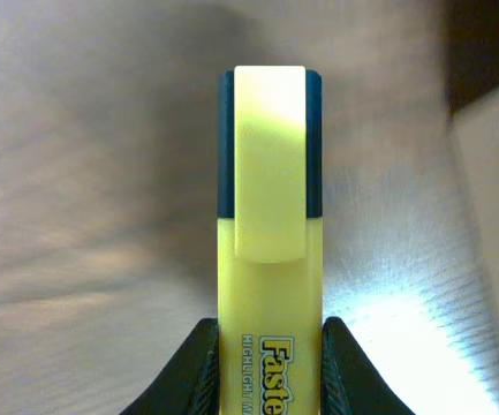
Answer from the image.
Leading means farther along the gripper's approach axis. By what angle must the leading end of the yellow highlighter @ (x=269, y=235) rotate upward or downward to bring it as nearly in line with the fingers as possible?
Turn it 66° down

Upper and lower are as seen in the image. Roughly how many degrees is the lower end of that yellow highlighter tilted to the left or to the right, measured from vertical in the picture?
2° right

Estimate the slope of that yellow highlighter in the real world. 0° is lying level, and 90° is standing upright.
1°

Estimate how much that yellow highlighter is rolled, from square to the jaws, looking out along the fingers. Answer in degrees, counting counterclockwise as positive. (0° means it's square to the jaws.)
3

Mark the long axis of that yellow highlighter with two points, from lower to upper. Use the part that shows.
(x=275, y=414) and (x=263, y=66)

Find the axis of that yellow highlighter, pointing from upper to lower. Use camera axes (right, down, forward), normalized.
x=0.03, y=1.00, z=0.03

